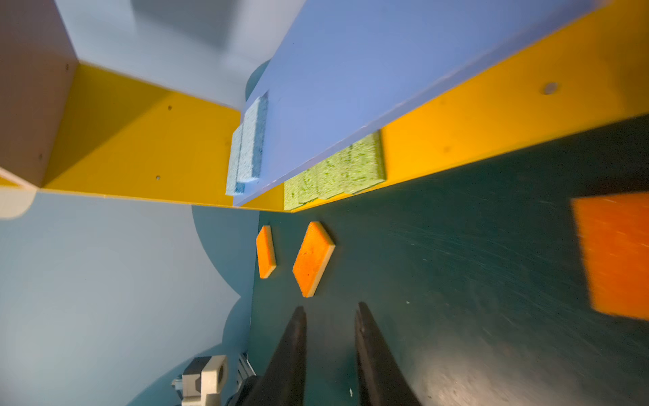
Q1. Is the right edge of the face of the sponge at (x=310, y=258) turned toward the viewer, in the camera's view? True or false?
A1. True.

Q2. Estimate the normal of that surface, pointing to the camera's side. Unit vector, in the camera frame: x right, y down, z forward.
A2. [-0.81, -0.08, -0.58]

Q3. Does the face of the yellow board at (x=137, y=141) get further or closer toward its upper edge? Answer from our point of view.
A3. Further.

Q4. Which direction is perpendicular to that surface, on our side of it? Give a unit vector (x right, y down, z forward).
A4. [0.59, -0.16, -0.79]

